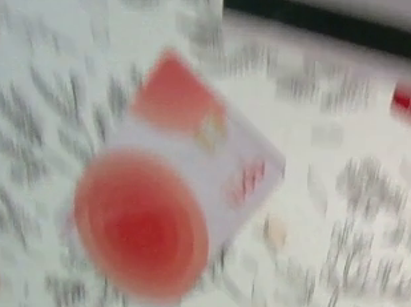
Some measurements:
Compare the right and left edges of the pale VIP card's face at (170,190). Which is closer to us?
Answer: The right edge
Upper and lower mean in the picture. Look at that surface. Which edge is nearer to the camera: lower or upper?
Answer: The upper edge
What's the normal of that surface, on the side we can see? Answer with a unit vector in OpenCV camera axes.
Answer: (-0.66, 0.16, -0.73)
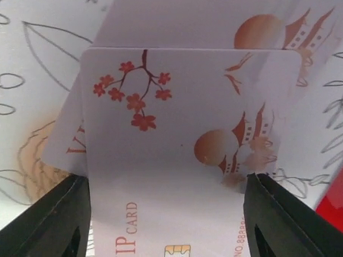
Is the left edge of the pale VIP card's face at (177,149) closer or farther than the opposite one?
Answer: Closer
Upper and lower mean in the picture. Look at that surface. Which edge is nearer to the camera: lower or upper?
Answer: The upper edge
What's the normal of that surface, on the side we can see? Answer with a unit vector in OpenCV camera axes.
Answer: (0.10, 0.56, -0.82)
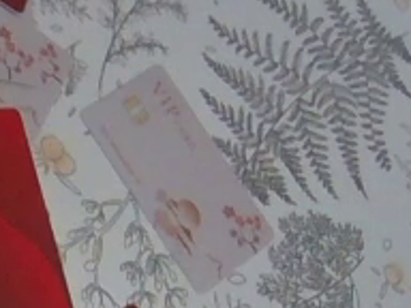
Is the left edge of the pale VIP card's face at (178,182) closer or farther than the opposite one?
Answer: Closer
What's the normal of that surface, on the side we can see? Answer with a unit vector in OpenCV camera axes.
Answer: (0.72, -0.40, -0.56)
